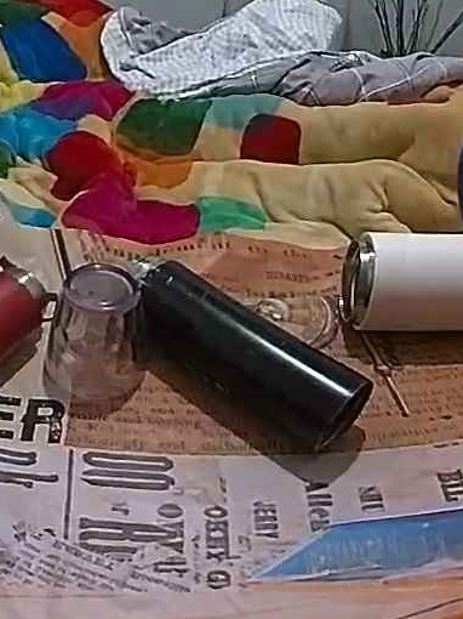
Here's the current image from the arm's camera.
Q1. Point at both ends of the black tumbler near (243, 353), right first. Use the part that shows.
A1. (350, 425) and (138, 275)

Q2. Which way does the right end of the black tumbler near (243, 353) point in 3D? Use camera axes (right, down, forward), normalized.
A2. x=0.73, y=0.54, z=-0.41

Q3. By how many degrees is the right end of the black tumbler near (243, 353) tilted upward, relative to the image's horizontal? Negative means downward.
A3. -35

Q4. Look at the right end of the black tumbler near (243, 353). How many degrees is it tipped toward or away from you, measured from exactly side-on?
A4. toward by 22°

